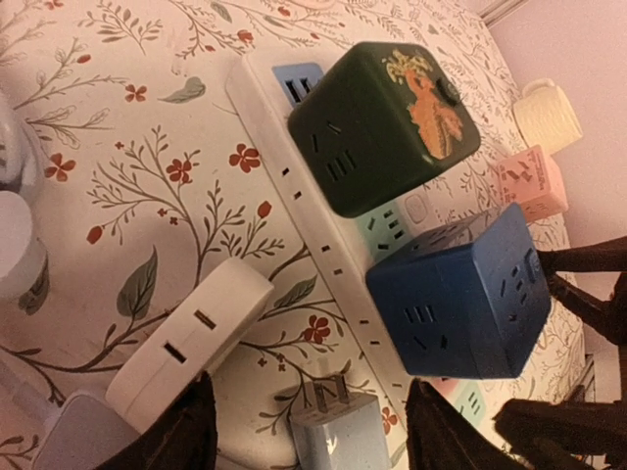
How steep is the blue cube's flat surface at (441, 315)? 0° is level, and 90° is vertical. 89 degrees
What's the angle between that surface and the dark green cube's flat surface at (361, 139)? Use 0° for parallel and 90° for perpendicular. 4 degrees
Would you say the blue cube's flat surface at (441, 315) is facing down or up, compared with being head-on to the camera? down
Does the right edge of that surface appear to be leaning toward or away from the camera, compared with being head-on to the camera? toward
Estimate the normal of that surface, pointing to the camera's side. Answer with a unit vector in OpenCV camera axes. [-0.74, 0.36, -0.57]
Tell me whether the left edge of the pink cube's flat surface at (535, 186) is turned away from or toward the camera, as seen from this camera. away
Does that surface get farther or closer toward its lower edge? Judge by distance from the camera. closer
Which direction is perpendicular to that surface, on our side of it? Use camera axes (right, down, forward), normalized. [-0.85, -0.23, -0.47]
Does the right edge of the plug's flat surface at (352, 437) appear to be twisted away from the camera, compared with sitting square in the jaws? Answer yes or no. yes
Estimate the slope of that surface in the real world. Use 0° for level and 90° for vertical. 1 degree
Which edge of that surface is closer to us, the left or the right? left
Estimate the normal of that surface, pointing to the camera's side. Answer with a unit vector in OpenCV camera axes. [0.51, -0.26, -0.82]
